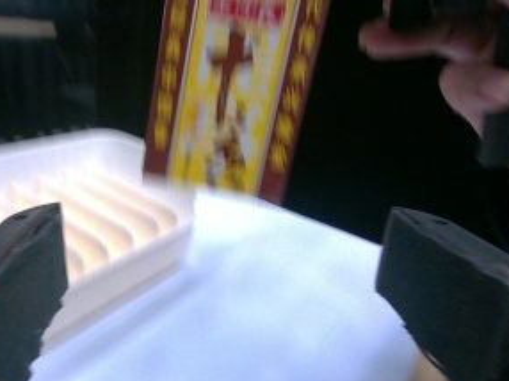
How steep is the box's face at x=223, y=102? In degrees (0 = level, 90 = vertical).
79°.

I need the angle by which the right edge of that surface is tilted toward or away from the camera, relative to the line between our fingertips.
Toward by 8°.

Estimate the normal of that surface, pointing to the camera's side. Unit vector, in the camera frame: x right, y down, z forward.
(0.03, 0.20, -0.98)

